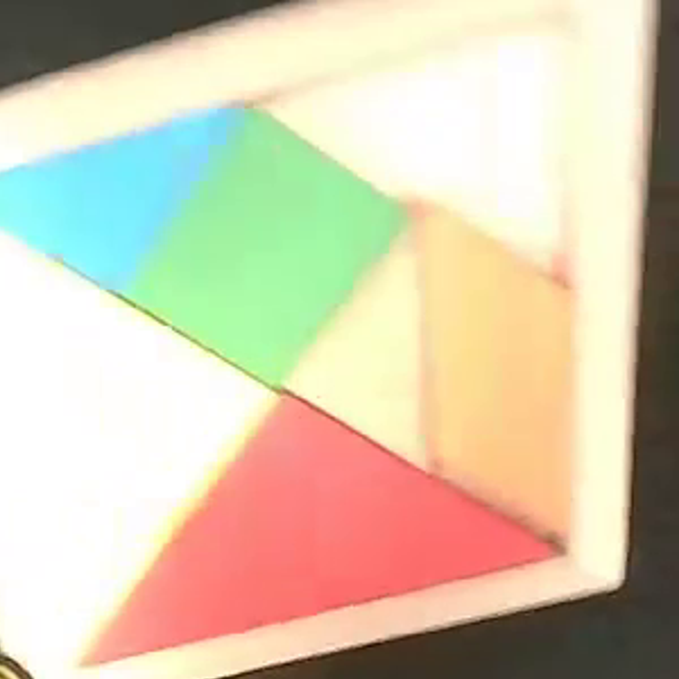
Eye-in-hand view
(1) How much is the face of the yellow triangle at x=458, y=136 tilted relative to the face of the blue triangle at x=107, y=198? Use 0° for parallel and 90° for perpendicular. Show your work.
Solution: Normal (right, down, forward): x=0.30, y=0.35, z=-0.89
Other normal: x=0.30, y=0.32, z=-0.90
Result: 2°
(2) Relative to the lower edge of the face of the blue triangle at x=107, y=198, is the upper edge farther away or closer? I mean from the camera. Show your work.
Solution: Normal (right, down, forward): x=0.30, y=0.32, z=-0.90
Result: closer
